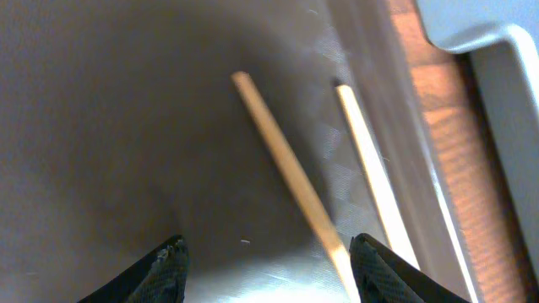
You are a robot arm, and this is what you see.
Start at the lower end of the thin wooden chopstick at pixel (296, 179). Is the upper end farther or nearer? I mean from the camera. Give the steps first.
Ends: upper (237, 71); lower (363, 299)
Axis, lower to upper (right, down, forward): [-0.48, -0.87, -0.10]
Result: Nearer
